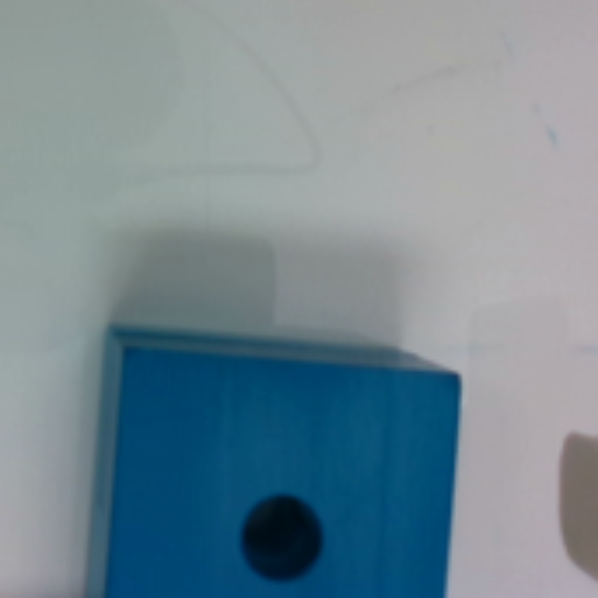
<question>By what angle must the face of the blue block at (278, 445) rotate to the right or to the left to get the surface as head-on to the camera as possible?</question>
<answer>turn it 17 degrees to the left</answer>
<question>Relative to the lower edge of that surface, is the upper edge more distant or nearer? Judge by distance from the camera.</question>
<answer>nearer</answer>
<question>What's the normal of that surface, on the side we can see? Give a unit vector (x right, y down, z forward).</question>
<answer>x=0.30, y=0.13, z=-0.94</answer>
